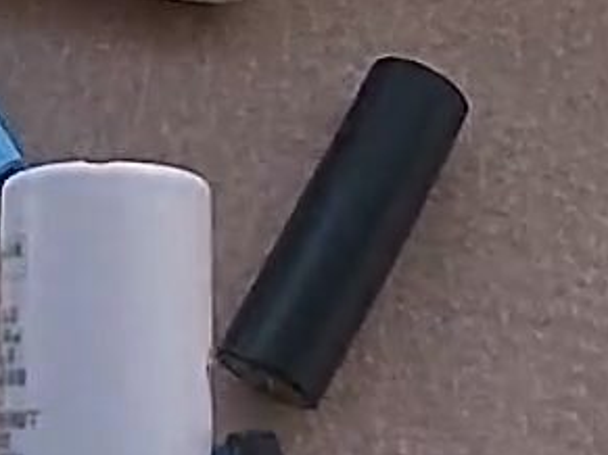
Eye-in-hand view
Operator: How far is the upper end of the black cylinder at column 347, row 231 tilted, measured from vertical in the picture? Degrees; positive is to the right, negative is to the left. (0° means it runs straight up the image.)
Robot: 29
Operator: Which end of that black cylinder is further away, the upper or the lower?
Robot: Upper.
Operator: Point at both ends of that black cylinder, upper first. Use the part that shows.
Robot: column 433, row 71 and column 258, row 390
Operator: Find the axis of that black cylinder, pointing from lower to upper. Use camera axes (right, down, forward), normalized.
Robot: [0.46, -0.83, 0.32]
